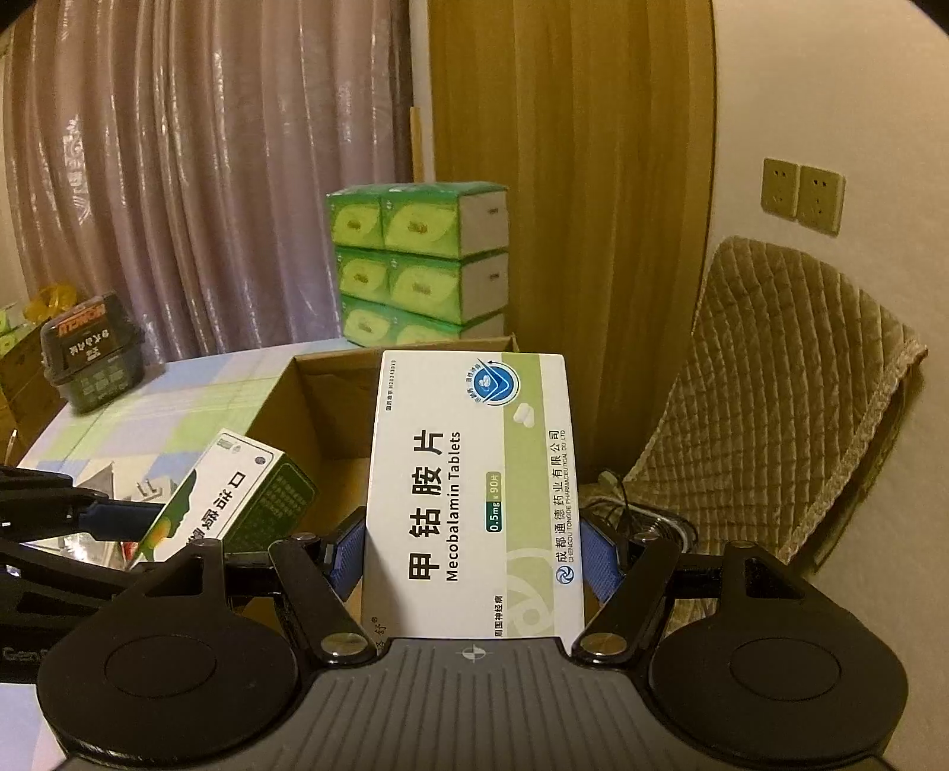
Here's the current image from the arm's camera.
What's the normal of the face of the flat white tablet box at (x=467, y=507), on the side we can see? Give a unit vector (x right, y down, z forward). [0.03, -0.49, -0.87]
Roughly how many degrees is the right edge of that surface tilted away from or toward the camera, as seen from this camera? 1° away from the camera.
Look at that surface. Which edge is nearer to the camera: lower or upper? The lower edge.
